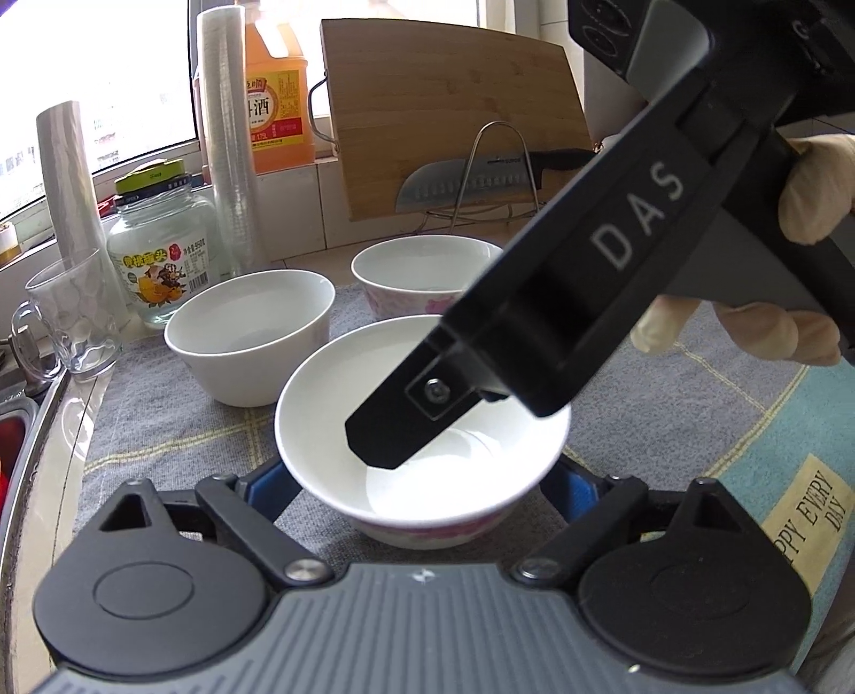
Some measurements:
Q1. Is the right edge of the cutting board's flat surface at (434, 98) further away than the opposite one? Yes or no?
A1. yes

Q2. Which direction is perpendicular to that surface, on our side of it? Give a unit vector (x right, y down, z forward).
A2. (0.39, 0.12, -0.91)

